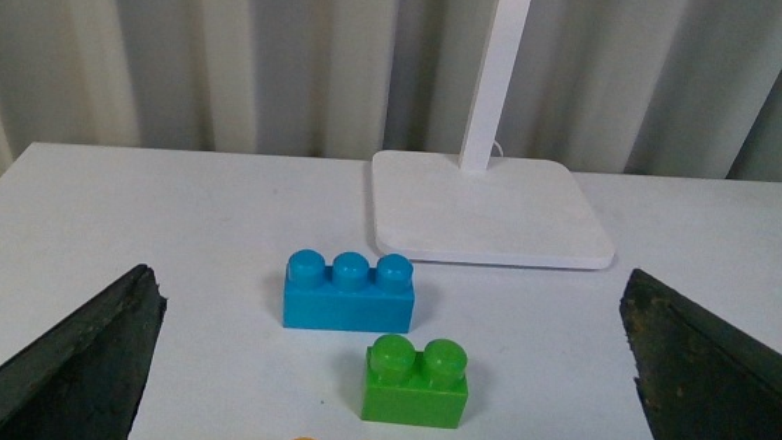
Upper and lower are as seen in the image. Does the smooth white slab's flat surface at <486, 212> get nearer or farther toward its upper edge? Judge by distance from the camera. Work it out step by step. Normal (right, down, forward): (0.12, -0.80, -0.58)
Result: farther
